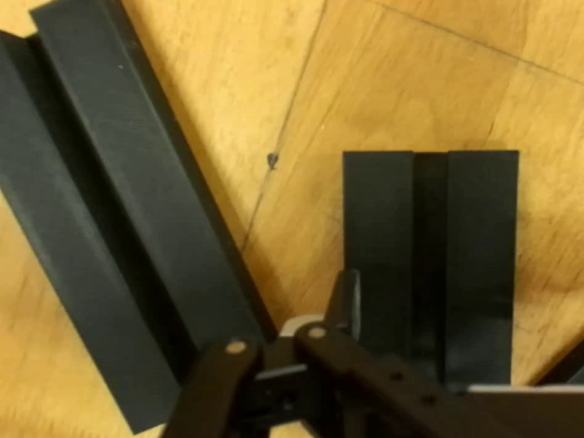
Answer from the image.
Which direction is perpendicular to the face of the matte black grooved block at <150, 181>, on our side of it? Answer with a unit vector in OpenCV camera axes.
(-0.21, 0.13, -0.97)

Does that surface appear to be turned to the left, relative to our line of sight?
Yes

